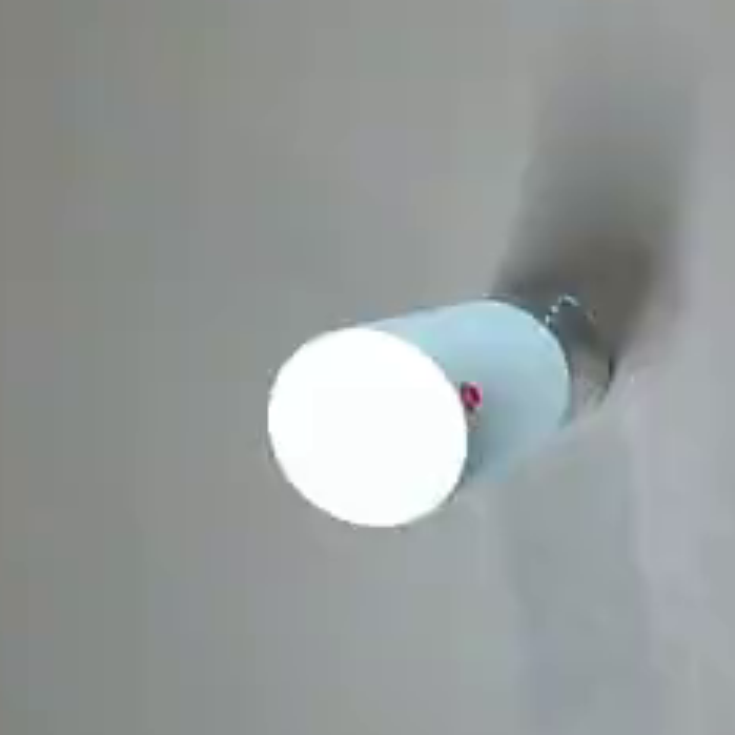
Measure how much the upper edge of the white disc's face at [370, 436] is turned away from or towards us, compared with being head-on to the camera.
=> 9° towards
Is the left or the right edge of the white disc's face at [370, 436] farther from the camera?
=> Left
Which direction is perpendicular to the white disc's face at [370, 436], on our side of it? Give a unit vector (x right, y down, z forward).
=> [-0.36, 0.09, -0.93]
